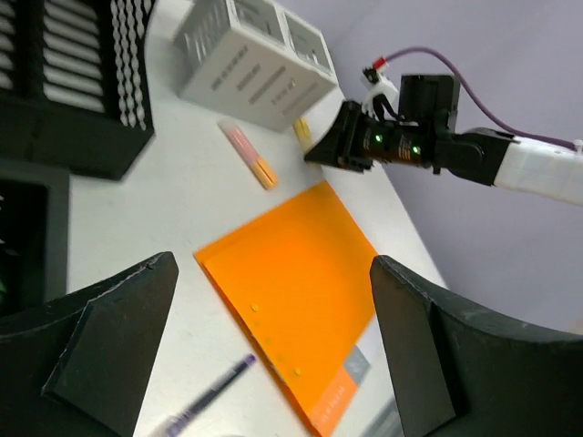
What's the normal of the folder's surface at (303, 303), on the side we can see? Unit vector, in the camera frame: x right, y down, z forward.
[0.64, -0.46, -0.62]
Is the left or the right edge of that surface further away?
Right
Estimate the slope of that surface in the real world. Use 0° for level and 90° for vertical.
3 deg
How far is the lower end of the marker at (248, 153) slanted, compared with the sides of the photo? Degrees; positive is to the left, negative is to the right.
-37
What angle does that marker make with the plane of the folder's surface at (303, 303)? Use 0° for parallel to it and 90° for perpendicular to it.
1 deg
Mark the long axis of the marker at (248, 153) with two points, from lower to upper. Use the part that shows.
(274, 187) and (222, 118)
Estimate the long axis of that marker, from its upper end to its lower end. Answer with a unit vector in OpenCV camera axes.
[0.61, 0.80, 0.00]
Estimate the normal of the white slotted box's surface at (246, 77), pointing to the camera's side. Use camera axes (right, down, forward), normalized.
[0.23, 0.89, -0.39]
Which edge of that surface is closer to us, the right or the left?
Left
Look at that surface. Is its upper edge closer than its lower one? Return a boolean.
True
